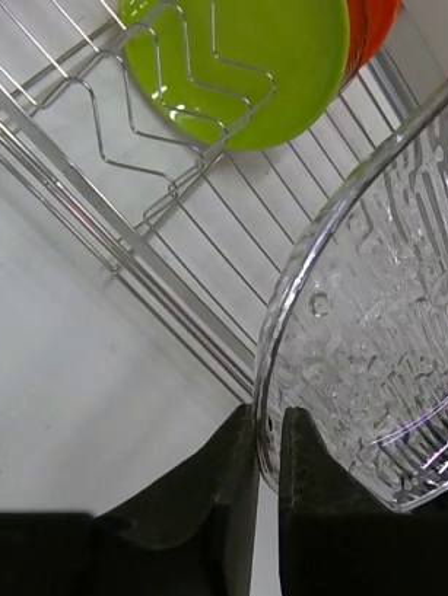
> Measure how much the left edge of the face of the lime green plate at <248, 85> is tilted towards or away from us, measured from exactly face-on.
13 degrees away
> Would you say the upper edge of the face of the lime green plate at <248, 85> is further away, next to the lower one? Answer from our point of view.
no
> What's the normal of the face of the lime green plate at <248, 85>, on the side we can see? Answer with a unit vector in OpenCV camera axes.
(-0.25, 0.57, -0.79)
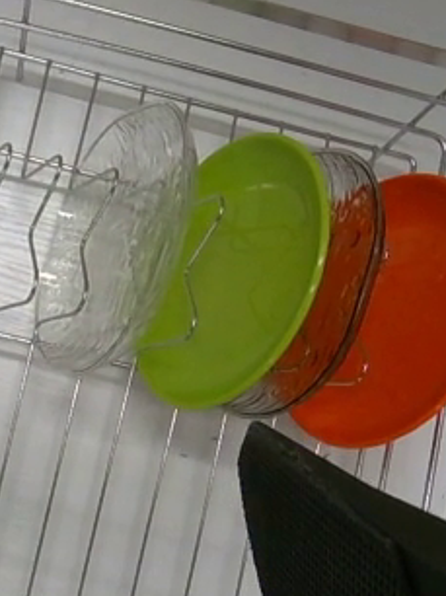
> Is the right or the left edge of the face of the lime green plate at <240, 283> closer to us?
right
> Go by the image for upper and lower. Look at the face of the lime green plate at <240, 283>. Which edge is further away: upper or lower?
upper
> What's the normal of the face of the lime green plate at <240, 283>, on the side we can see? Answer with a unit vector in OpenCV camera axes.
(-0.72, -0.32, -0.62)
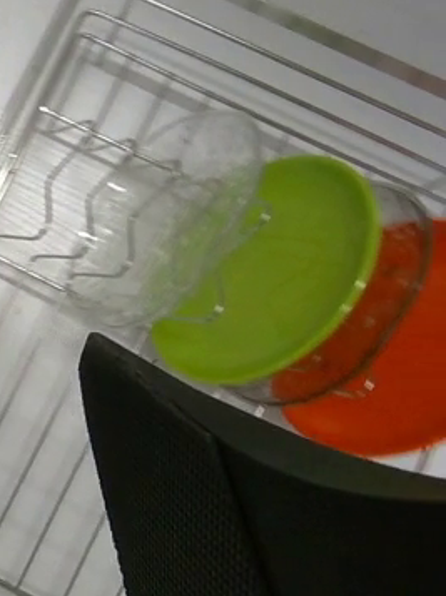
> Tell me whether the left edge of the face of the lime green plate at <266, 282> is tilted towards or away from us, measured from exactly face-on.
away
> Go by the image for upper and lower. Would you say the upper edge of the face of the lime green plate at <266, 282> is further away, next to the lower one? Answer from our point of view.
yes
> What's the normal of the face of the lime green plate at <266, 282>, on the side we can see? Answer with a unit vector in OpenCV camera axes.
(-0.59, -0.44, -0.67)
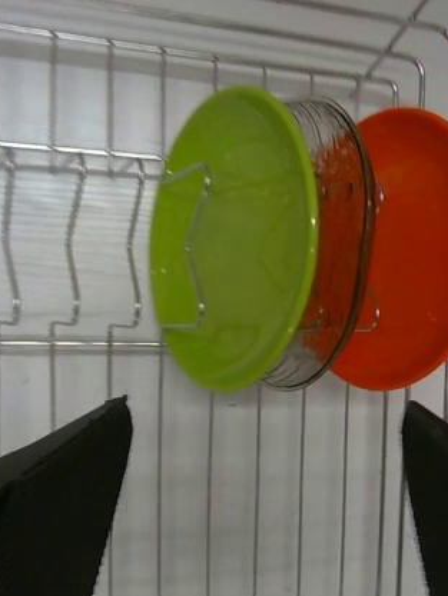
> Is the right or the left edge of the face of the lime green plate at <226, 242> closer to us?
right
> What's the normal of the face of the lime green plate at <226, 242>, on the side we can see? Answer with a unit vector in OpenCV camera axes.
(-0.81, -0.04, -0.58)
